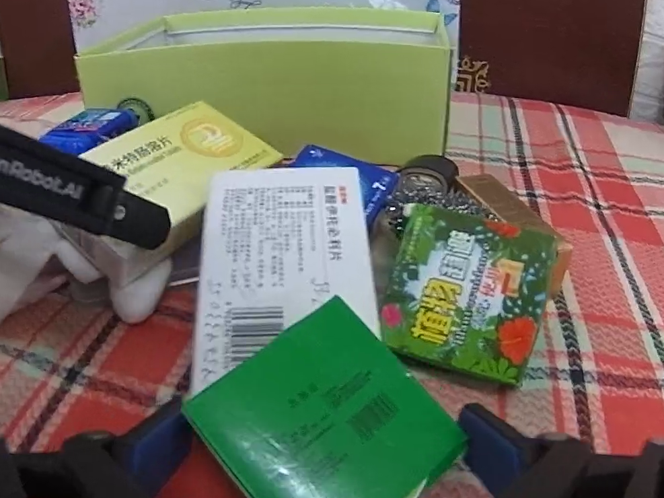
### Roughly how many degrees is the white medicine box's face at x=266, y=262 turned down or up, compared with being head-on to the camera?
Up by 40°.

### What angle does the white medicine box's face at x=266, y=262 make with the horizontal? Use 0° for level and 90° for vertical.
15°.

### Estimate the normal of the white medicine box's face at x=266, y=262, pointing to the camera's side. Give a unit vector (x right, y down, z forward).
[0.06, -0.66, -0.75]

